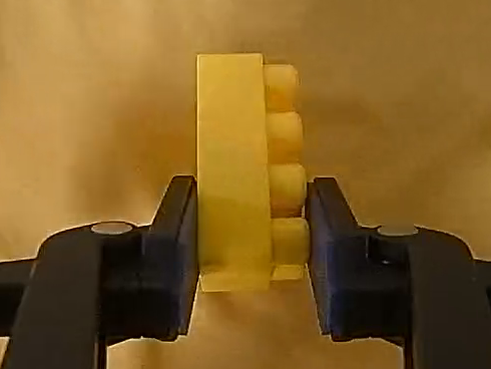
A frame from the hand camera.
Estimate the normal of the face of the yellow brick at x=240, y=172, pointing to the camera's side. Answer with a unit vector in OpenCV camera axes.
[-0.01, -0.32, -0.95]

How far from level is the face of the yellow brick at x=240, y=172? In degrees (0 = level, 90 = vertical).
22°.

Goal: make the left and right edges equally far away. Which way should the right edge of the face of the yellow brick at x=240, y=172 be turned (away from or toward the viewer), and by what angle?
Turn it away from the viewer by 1°.

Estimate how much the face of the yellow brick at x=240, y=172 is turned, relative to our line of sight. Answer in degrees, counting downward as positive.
-20

